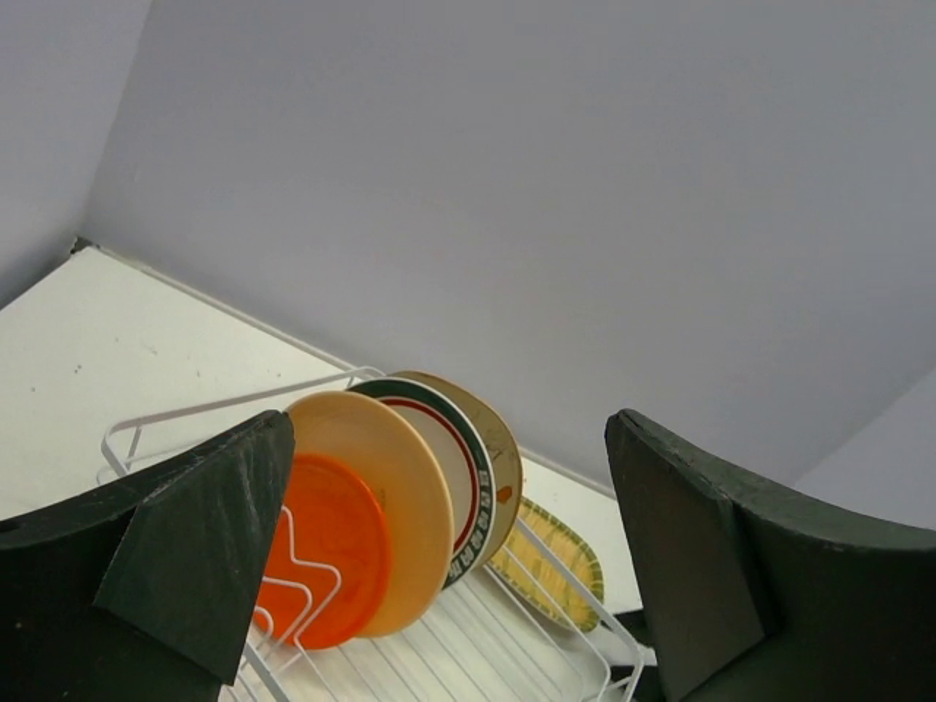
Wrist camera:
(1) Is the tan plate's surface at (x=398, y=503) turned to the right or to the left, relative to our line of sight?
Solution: Left.
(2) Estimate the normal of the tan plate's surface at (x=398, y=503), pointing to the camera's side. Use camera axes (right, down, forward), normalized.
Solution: x=-0.32, y=0.01, z=-0.95
